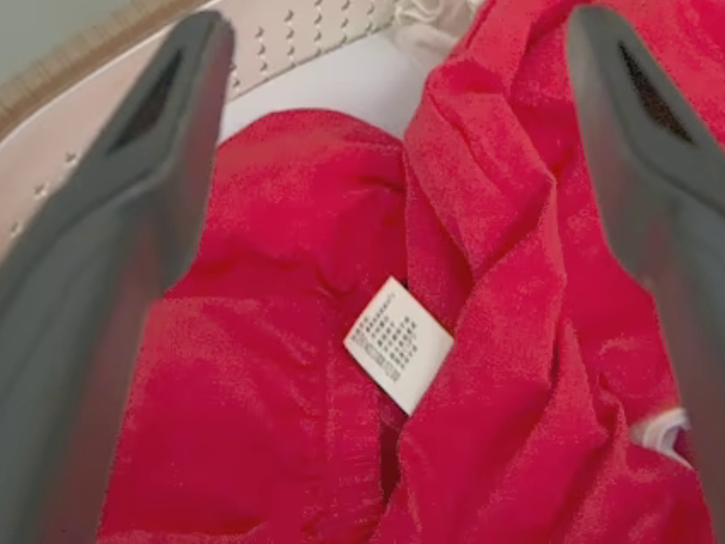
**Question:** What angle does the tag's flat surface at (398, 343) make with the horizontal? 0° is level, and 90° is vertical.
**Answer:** 25°.

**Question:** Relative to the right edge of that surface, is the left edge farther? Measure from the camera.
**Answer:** Yes.

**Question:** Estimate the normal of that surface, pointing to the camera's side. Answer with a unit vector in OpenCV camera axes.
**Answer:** (-0.33, -0.13, -0.94)

